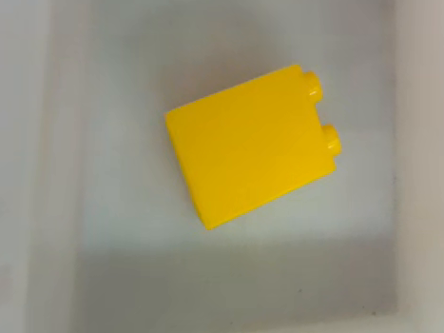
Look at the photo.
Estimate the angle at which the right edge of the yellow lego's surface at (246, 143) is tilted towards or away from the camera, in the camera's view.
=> Away by 6°
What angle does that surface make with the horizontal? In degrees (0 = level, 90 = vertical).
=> 1°
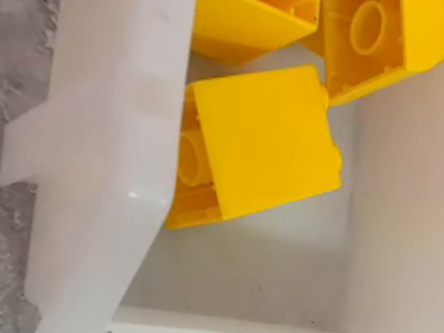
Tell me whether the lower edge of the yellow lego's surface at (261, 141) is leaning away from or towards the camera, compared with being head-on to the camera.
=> Towards
